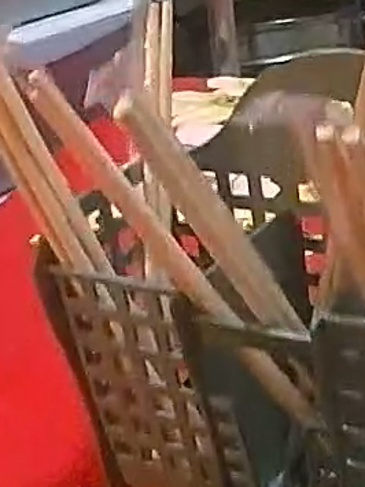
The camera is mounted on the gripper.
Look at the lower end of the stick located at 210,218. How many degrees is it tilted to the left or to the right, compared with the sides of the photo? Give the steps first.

Ends: lower 296,340; upper 125,96
Result: to the right by 35°

